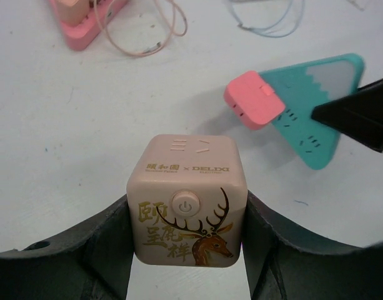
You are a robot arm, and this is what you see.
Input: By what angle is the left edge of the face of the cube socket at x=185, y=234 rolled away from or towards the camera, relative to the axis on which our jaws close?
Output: away by 2°
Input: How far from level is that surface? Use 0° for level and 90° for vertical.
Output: 36°
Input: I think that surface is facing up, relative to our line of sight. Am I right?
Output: no
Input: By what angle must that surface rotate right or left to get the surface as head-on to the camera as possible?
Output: turn it right by 5°
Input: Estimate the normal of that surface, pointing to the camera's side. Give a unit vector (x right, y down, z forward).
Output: (-0.06, 0.31, -0.95)
